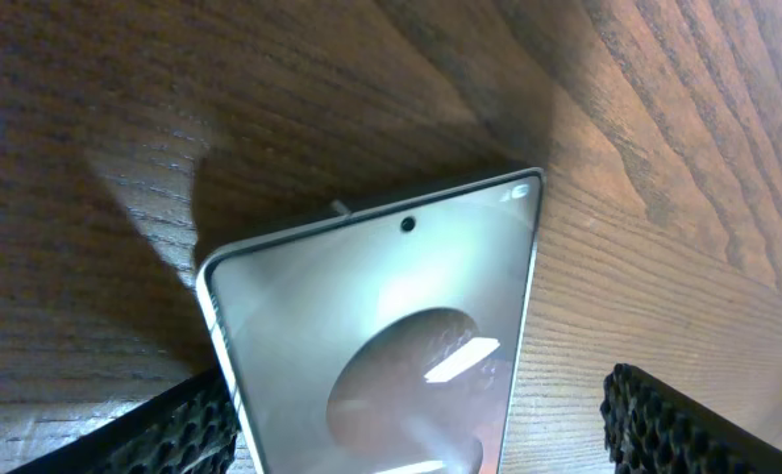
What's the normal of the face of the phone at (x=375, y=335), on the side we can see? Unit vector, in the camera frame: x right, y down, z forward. (0.46, 0.40, -0.79)
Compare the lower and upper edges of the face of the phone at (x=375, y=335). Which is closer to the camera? the upper edge
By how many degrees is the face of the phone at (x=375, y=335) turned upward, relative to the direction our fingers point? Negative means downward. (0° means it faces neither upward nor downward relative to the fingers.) -1
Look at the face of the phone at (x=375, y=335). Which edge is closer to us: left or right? the left edge
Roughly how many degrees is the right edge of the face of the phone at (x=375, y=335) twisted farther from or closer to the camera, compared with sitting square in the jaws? 32° farther from the camera
